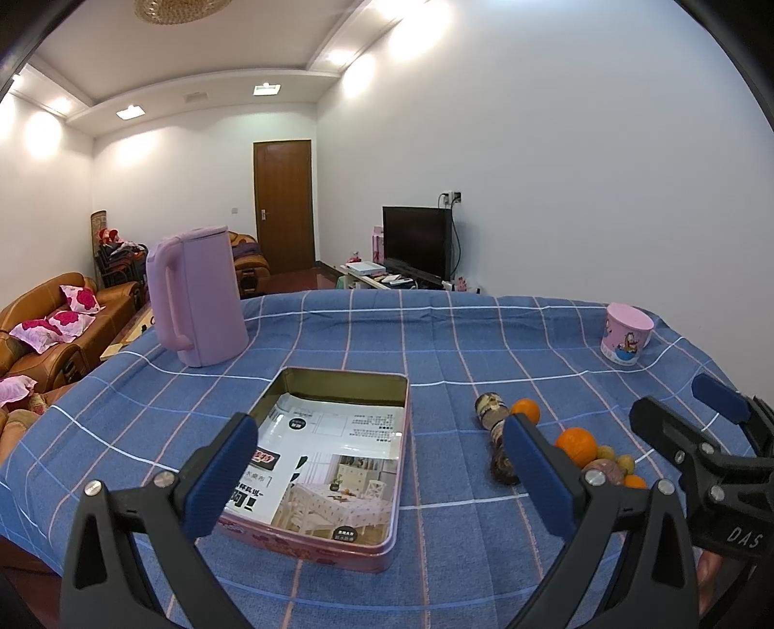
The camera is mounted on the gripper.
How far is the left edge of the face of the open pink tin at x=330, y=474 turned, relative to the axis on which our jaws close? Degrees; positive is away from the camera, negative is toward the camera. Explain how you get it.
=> Normal (right, down, forward): [0.01, -0.93, -0.36]
Line between the fingertips: [1.00, 0.01, 0.04]
Result: 1
